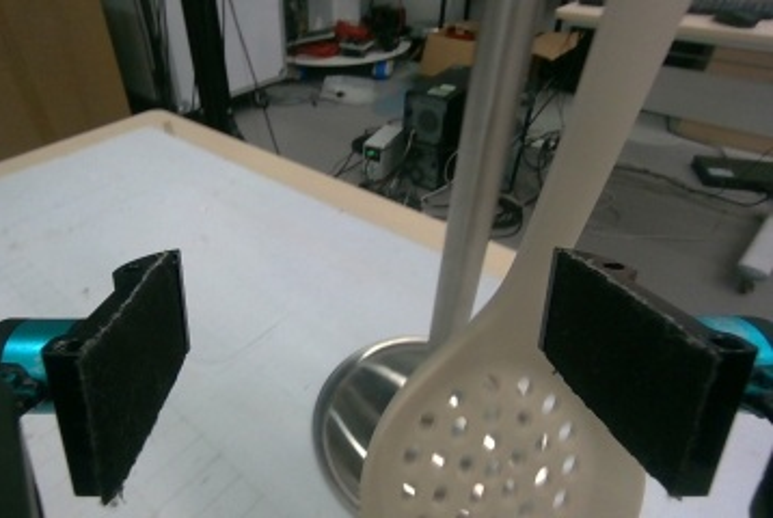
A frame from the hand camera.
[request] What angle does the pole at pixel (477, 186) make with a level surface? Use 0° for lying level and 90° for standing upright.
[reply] 88 degrees
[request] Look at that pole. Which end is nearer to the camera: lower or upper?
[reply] The upper end
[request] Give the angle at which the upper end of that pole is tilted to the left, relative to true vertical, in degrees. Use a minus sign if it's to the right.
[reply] 0
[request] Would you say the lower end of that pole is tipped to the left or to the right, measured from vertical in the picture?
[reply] To the left
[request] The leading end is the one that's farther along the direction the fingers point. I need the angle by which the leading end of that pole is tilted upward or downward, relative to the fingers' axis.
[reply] 69 degrees downward
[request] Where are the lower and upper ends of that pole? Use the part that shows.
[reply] (446, 349) and (511, 0)
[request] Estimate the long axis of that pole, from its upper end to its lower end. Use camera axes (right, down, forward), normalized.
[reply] x=-0.04, y=0.77, z=0.64
